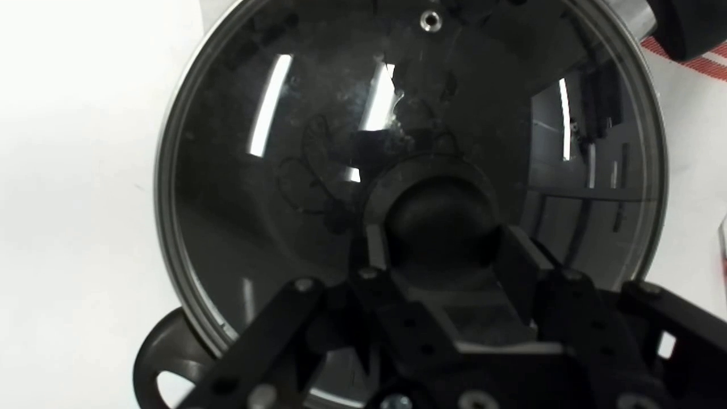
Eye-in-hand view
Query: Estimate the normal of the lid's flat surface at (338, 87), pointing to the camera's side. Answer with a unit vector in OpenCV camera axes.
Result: x=0.04, y=0.21, z=-0.98
